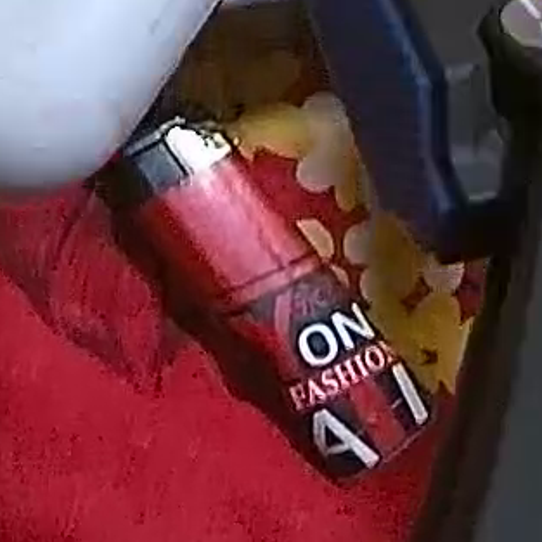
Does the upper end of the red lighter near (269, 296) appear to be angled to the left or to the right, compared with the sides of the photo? To the left
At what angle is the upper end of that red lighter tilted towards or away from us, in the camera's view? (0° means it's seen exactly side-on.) Towards us by 8 degrees
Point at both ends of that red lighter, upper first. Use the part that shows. (142, 132) and (400, 452)
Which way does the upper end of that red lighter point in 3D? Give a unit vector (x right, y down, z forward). x=-0.59, y=-0.80, z=-0.12
